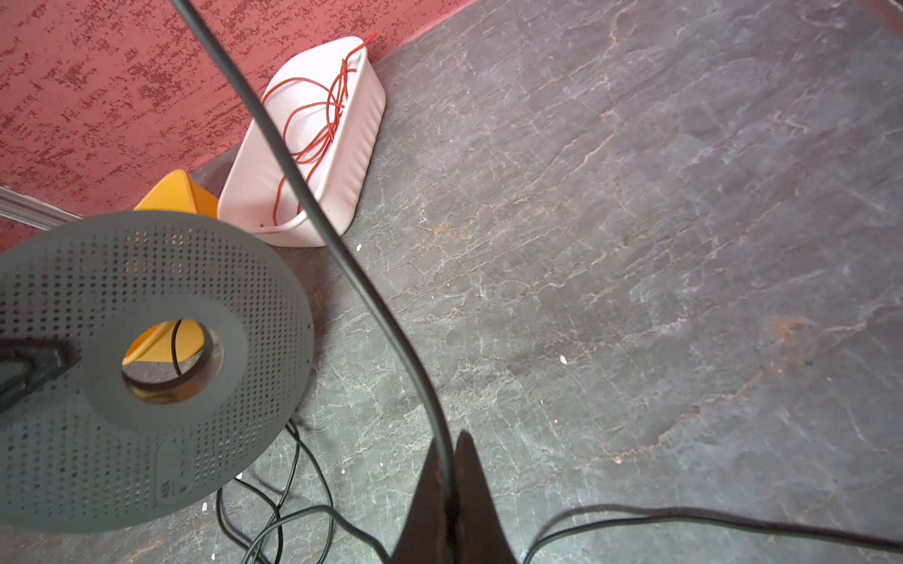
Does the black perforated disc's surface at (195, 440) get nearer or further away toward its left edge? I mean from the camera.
Nearer.
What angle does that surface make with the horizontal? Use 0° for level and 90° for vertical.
73 degrees.
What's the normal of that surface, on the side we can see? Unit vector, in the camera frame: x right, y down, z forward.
x=0.74, y=0.05, z=-0.67
